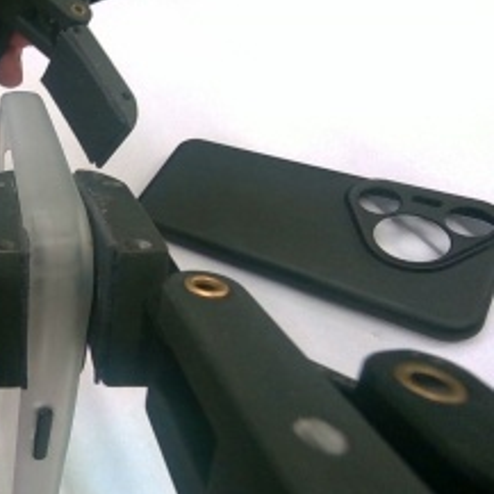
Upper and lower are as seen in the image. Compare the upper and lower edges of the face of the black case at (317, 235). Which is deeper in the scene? Upper
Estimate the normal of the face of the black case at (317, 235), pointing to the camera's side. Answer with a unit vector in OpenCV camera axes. [0.04, -0.62, -0.79]
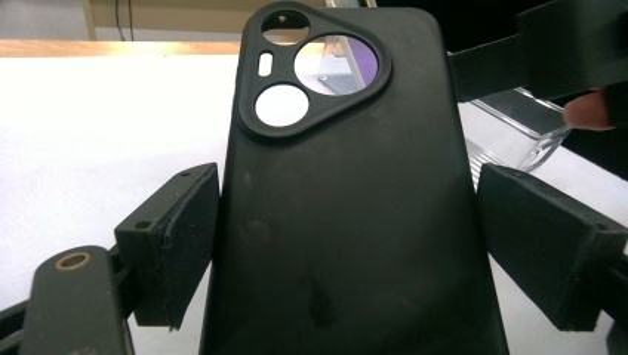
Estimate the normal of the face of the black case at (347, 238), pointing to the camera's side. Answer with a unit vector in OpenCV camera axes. [0.00, -0.35, -0.94]
